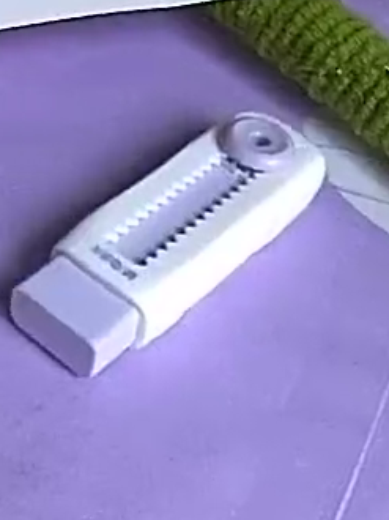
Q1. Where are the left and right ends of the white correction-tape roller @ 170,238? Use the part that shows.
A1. 39,352 and 301,128

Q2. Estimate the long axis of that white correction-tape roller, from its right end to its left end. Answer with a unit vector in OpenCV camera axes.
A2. [-0.61, 0.55, -0.58]

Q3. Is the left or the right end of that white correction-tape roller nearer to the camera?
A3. the left end

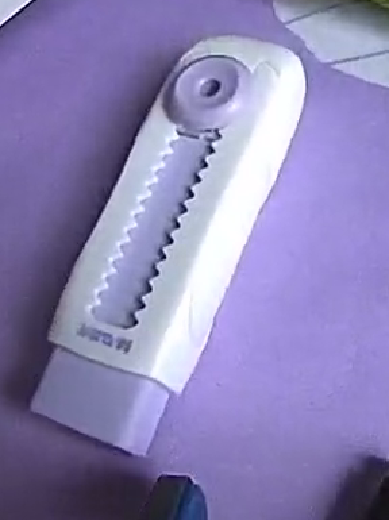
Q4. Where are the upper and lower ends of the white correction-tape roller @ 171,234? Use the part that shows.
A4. 262,36 and 87,435

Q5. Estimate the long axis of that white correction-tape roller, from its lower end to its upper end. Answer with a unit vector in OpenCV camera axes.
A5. [0.38, -0.90, 0.23]

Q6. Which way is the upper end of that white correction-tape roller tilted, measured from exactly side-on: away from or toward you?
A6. away from me

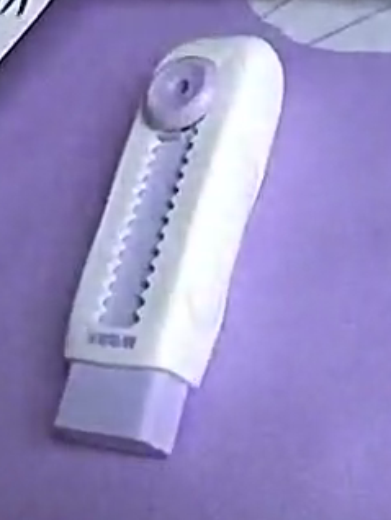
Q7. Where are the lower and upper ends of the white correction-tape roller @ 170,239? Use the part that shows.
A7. 112,451 and 236,31

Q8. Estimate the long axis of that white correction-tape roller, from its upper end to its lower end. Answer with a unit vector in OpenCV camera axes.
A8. [-0.26, 0.93, -0.28]

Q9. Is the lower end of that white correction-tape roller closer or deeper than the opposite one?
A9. closer

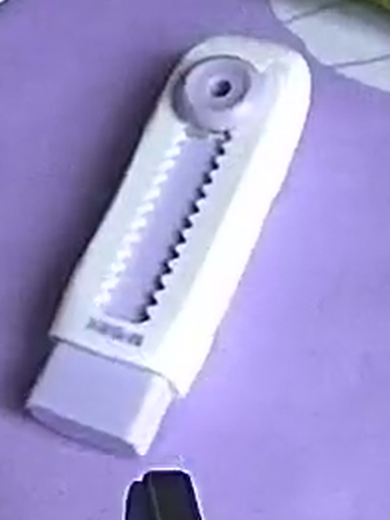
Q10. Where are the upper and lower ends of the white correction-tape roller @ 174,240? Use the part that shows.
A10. 269,38 and 76,440

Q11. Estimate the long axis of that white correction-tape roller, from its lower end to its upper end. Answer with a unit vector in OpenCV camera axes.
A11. [0.40, -0.86, 0.32]

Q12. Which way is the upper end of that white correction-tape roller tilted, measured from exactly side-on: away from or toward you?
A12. away from me

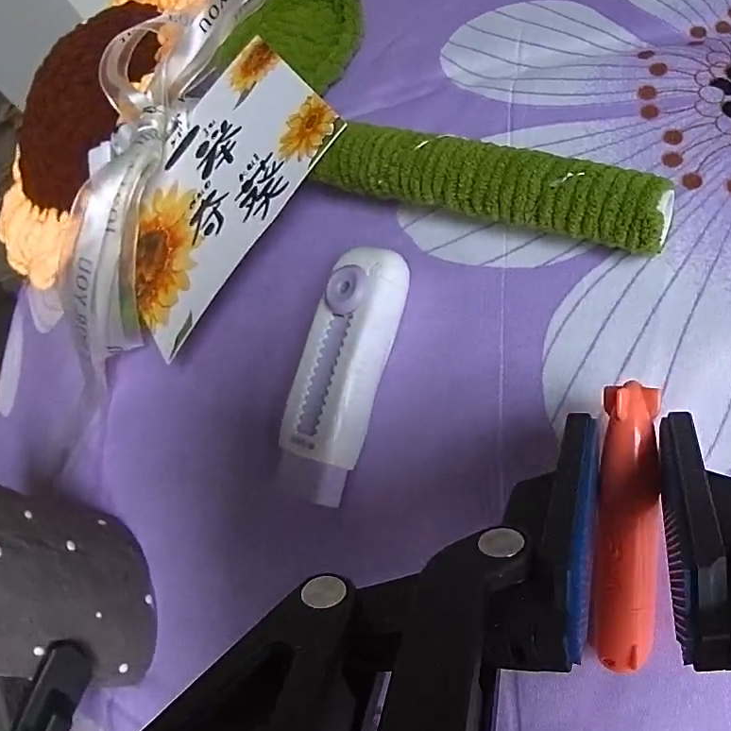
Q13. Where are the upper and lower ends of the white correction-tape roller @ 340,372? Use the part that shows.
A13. 382,247 and 306,499

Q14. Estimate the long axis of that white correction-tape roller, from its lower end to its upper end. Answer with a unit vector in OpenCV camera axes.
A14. [0.31, -0.95, 0.09]

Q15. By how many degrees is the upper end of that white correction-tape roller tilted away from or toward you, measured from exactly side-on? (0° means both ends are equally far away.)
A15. away from me by 4°

